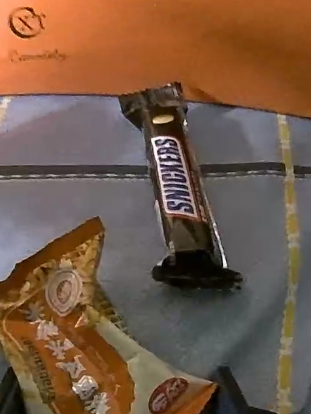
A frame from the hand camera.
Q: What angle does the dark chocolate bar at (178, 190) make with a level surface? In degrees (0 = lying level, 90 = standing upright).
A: 3°
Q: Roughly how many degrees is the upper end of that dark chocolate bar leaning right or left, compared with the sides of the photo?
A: left by 12°
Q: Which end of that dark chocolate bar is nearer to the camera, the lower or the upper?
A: lower
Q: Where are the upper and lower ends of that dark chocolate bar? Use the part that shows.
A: (154, 87) and (198, 295)
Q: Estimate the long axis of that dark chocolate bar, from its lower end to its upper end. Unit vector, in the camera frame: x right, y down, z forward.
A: (-0.13, -0.80, 0.58)
